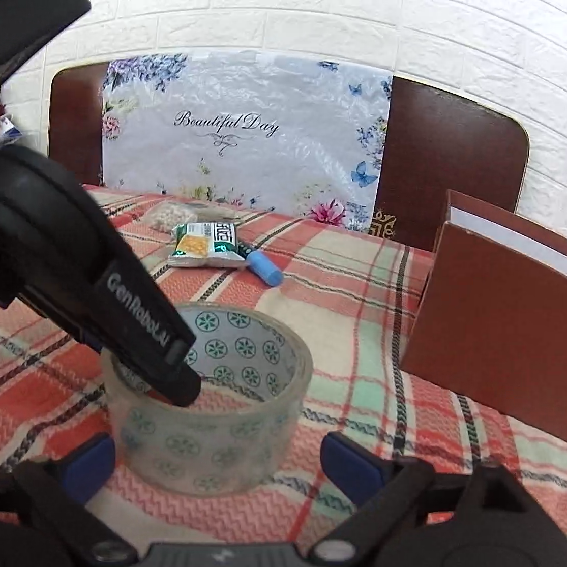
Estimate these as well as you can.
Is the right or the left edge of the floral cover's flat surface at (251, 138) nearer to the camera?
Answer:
the right edge
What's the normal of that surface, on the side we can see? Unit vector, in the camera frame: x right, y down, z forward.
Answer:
[-0.27, 0.31, -0.91]
